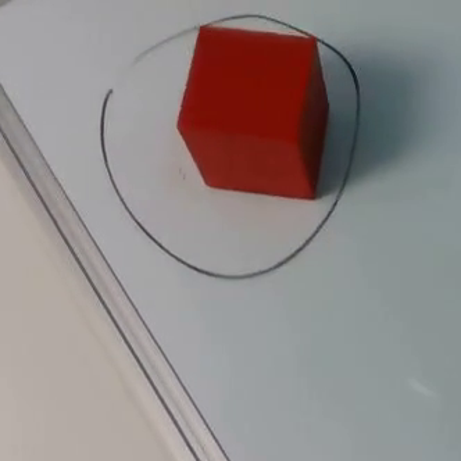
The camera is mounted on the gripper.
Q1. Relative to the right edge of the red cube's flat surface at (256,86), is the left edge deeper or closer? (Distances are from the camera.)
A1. deeper

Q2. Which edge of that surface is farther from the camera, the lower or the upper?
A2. the upper edge

